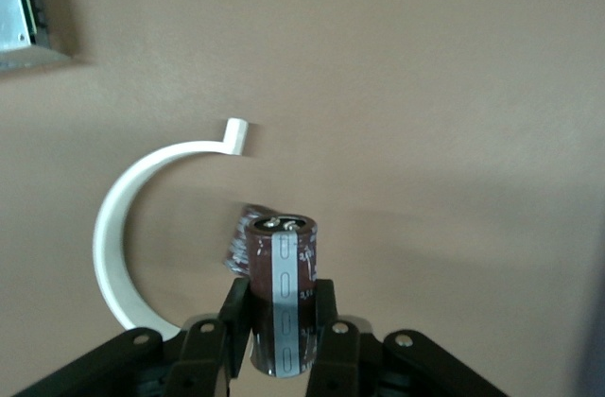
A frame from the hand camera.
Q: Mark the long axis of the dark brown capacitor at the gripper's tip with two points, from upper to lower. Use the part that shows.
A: 279,215 and 286,376
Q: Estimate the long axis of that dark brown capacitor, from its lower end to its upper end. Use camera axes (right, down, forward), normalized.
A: x=-0.03, y=-0.98, z=-0.21
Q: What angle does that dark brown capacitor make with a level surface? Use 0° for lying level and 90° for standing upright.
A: 3 degrees
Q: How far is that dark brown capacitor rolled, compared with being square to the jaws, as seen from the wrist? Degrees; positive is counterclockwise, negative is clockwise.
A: 1
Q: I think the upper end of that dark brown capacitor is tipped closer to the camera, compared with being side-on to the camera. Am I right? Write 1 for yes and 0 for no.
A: 1
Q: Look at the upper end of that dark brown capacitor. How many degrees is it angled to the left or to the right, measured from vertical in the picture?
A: left by 3 degrees
